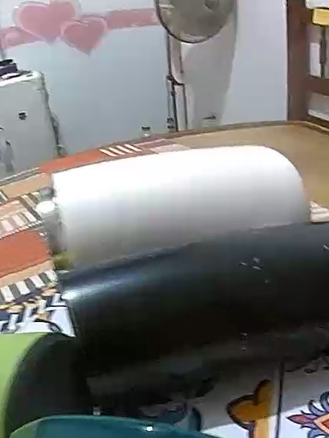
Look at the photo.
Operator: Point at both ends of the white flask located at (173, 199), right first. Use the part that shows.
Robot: (305, 181) and (45, 232)
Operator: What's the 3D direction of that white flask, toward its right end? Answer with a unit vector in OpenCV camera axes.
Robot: [0.95, -0.22, 0.20]
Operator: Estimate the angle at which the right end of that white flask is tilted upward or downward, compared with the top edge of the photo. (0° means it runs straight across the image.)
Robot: 11 degrees upward.
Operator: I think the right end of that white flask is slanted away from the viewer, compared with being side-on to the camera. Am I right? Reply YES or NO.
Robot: YES
